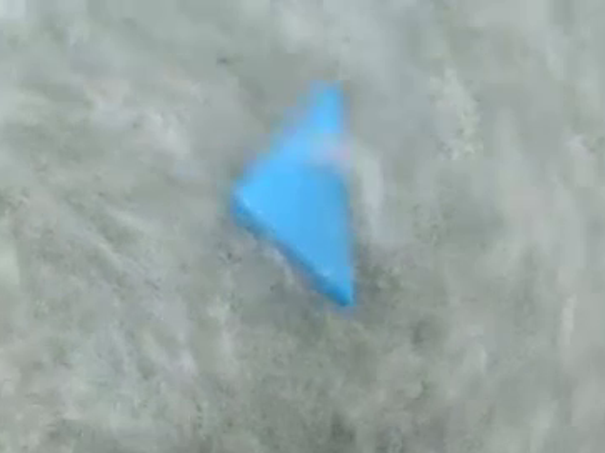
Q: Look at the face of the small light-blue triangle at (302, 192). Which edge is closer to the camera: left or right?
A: Left
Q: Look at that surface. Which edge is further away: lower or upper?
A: Upper
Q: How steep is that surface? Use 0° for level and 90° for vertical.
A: 7 deg
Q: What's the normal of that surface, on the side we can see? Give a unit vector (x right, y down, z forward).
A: x=0.44, y=-0.36, z=-0.83
